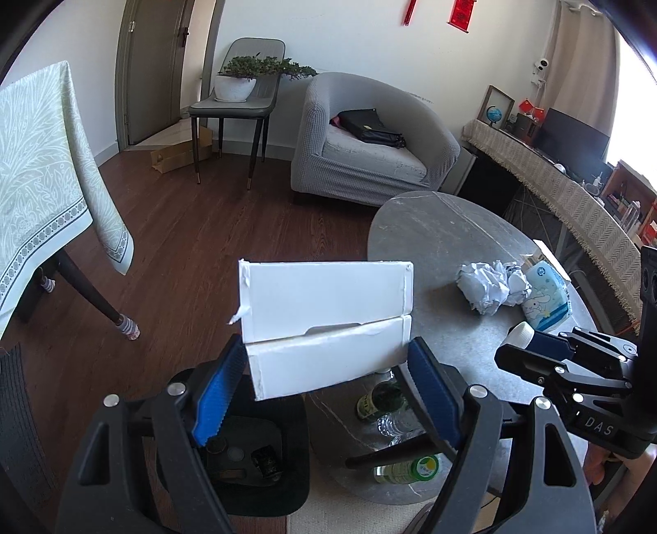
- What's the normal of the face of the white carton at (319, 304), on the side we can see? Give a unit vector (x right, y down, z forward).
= (0.34, -0.08, -0.94)
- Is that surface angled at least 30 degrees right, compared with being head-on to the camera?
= No.
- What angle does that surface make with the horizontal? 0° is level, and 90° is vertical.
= 39 degrees.
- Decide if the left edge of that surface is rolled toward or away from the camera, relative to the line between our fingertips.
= Toward.
